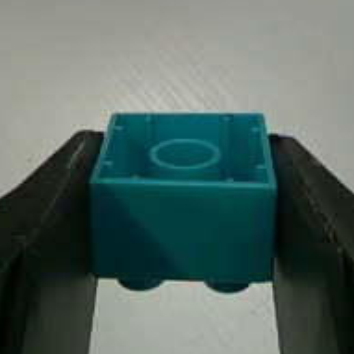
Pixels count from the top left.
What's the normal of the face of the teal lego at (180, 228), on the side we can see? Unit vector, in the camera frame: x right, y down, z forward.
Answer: x=-0.08, y=0.45, z=-0.89
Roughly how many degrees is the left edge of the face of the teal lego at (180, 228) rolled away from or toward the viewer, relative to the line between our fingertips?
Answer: 3 deg away
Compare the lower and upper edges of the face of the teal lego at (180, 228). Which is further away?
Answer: Lower
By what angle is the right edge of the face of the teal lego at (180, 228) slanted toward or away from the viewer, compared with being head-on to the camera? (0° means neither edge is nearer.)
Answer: 5 deg toward
